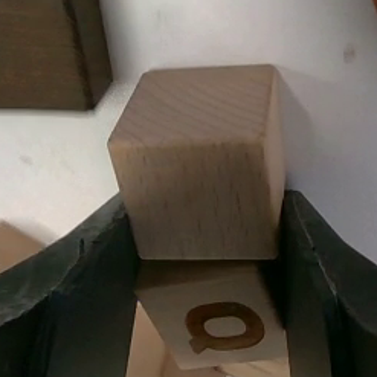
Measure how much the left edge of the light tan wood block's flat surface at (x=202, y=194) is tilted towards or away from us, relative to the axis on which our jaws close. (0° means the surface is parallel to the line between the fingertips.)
Away from us by 7°

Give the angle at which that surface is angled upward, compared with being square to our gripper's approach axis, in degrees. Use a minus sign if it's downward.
16

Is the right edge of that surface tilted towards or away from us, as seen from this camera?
Towards us

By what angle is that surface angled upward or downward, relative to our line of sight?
Downward by 41°

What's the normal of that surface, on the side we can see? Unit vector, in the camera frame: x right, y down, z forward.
[-0.20, 0.63, -0.75]

